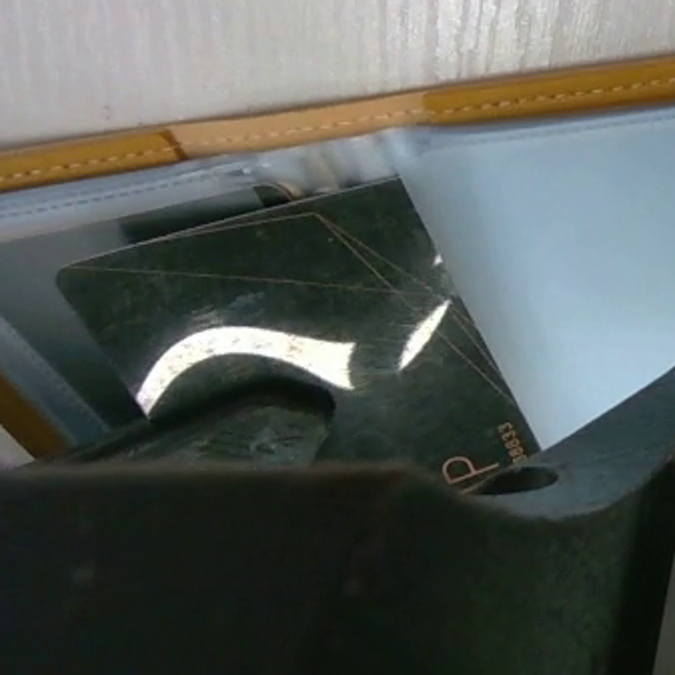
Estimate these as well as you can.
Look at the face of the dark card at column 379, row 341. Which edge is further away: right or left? Left
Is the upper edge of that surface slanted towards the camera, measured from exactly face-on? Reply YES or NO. YES
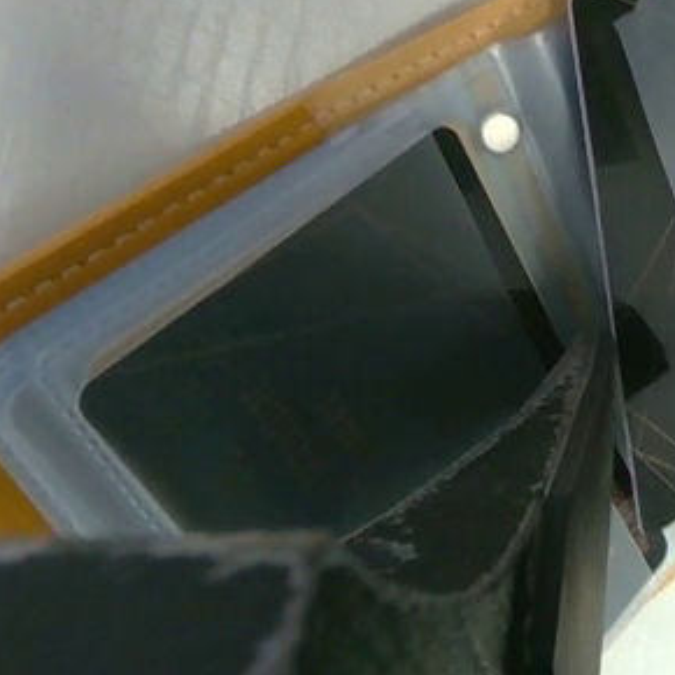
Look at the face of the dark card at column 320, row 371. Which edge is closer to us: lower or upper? Upper
